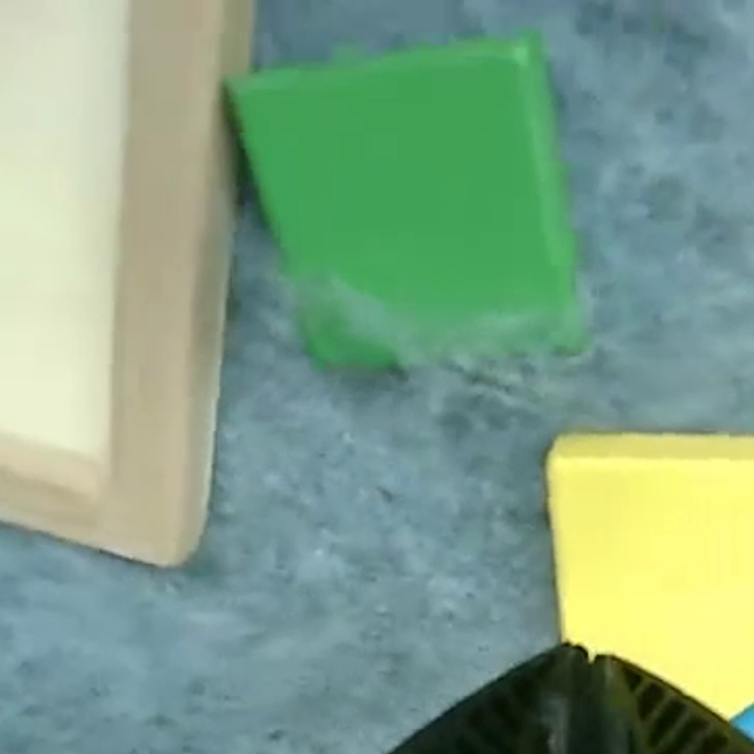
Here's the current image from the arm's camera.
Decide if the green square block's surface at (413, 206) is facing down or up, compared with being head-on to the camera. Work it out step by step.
Normal (right, down, forward): (-0.34, 0.35, -0.87)
Result: down
